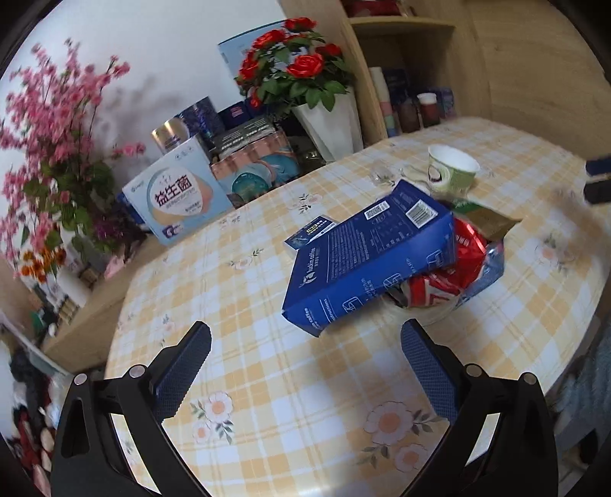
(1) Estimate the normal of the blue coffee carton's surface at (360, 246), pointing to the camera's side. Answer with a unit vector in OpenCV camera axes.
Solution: x=-0.60, y=-0.74, z=-0.31
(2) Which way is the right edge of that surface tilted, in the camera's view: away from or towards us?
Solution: Towards us.
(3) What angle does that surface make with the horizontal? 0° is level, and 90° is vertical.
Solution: 23 degrees.
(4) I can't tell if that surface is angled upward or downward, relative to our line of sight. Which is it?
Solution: Upward.
